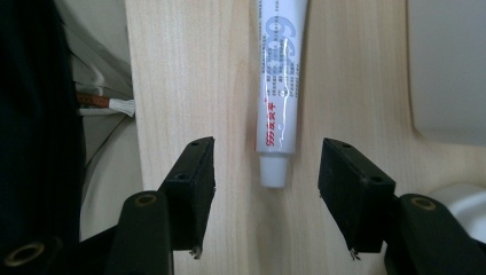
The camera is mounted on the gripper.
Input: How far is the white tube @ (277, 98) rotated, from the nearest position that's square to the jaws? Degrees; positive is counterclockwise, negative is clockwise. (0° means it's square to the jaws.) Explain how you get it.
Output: Ends: upper (283, 0); lower (271, 186)
Axis, lower to upper (right, down, forward): (0.07, -1.00, 0.03)
Fingers: (-0.01, -0.31, 0.95)
Result: -4
